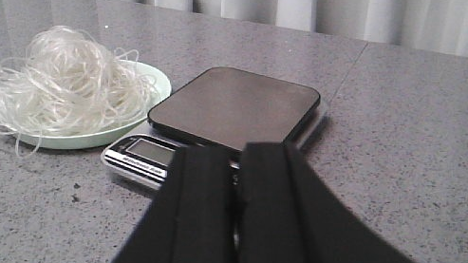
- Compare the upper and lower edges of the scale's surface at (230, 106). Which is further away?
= the upper edge
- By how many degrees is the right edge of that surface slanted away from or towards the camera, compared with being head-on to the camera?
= away from the camera by 1 degree
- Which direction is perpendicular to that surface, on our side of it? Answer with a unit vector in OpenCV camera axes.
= x=0.01, y=-0.83, z=-0.55
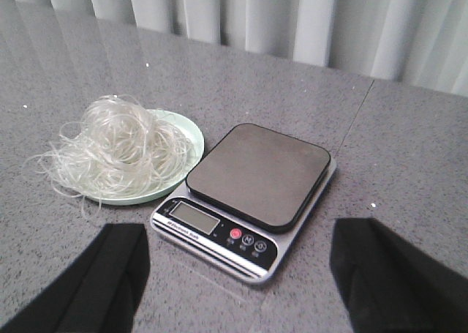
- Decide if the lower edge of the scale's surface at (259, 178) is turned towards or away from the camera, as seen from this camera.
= towards the camera
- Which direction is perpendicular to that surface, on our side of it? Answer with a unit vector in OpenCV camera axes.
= x=-0.02, y=-0.71, z=-0.70
